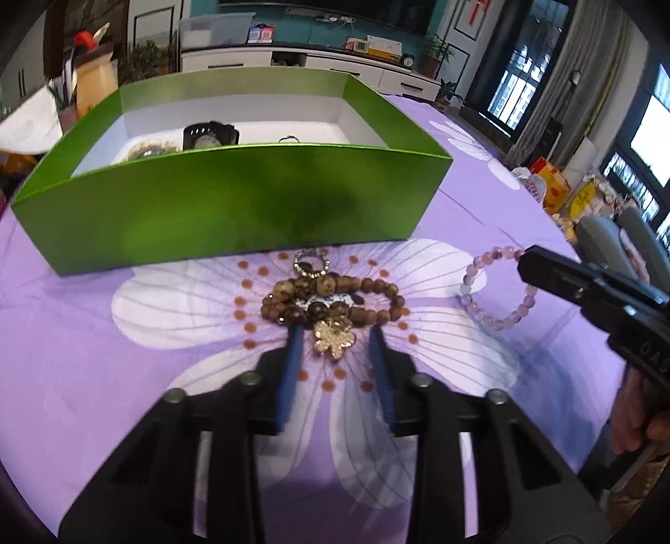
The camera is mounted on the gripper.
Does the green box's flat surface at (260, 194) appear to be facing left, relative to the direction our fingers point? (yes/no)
No
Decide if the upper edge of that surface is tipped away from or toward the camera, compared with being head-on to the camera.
Toward the camera
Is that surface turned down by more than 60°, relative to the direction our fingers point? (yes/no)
No
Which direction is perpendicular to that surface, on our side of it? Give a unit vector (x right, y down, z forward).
(0.27, 0.83, -0.50)
